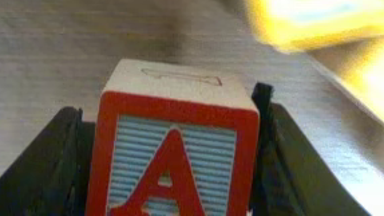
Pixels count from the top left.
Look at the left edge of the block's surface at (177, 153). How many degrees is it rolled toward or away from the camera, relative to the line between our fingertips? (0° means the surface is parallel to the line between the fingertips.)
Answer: 1° away
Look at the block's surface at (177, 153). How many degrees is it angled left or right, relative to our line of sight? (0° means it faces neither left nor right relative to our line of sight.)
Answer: 3° right
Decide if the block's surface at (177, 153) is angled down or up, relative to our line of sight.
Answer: down
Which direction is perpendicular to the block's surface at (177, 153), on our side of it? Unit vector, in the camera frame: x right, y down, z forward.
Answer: [0.08, 0.24, -0.97]
